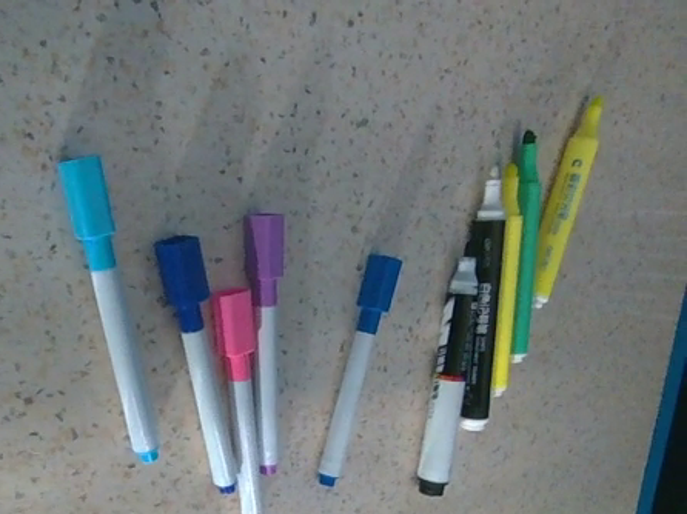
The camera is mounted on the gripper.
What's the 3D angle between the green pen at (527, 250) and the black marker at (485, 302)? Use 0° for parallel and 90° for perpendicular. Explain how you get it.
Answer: Ends: lower (522, 362); upper (533, 130)
Axis, upper to lower (right, down, forward): (0.04, 1.00, 0.07)
Other ends: upper (494, 168); lower (476, 431)
Other axis, lower to upper: (0.00, -1.00, -0.05)
Result: 3°
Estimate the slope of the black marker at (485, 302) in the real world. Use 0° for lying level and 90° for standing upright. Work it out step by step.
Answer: Ends: upper (494, 168); lower (476, 431)
Axis, lower to upper (right, down, forward): (0.00, -1.00, -0.05)
Up: (0.73, 0.07, -0.68)
Result: 2°
